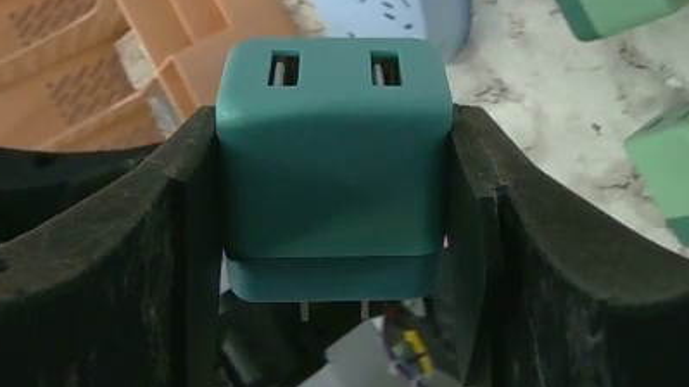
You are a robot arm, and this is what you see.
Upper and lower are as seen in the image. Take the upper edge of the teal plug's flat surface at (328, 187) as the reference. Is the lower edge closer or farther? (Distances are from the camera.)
farther
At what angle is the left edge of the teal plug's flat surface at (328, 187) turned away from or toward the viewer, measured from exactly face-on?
toward the viewer by 1°
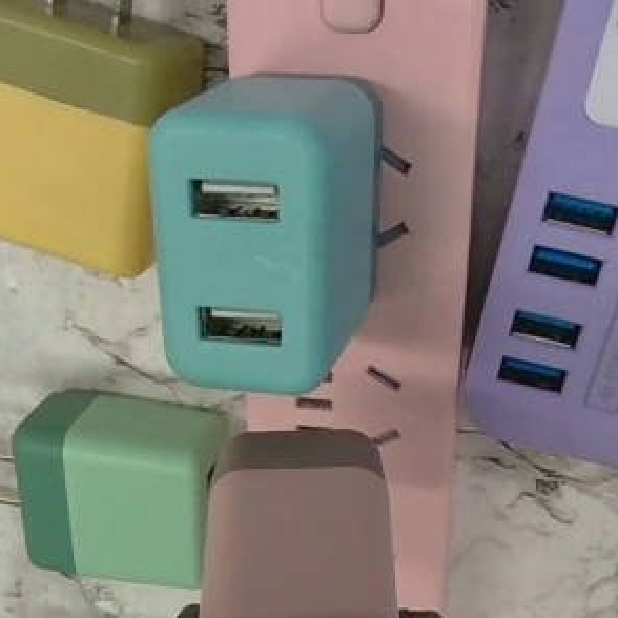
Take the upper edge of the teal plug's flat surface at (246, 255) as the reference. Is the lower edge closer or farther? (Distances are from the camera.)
farther
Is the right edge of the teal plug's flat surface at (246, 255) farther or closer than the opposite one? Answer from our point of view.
closer
